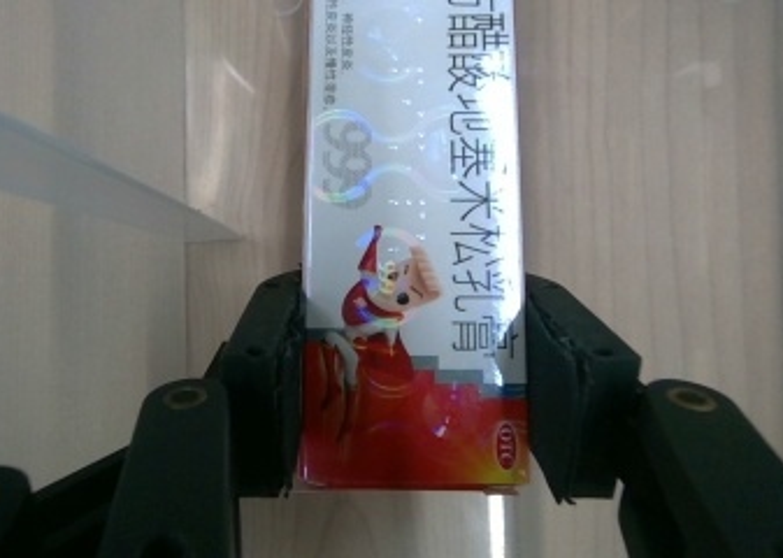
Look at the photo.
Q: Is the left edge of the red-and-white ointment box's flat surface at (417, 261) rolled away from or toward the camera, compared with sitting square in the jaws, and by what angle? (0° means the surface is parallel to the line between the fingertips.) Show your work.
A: Normal (right, down, forward): [0.02, -0.11, -0.99]
Line between the fingertips: [1.00, 0.01, 0.07]
Result: Away from the camera by 3 deg
